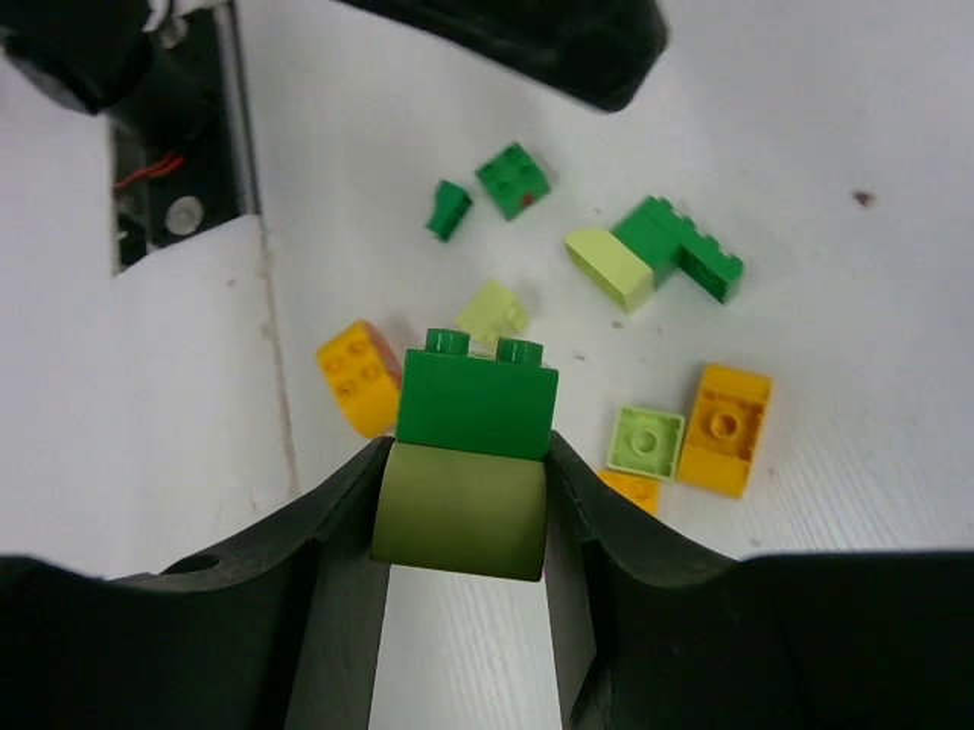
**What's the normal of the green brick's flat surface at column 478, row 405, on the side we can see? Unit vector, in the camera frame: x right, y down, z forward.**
x=-0.02, y=-0.19, z=-0.98

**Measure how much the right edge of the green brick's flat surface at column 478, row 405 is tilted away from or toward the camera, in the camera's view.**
2° toward.

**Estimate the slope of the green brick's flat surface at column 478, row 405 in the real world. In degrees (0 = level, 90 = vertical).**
15°.

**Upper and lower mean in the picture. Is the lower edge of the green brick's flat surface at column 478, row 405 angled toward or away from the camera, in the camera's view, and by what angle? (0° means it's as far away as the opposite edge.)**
7° toward.

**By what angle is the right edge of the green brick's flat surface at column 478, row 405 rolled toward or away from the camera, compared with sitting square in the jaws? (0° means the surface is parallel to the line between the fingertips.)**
0°.

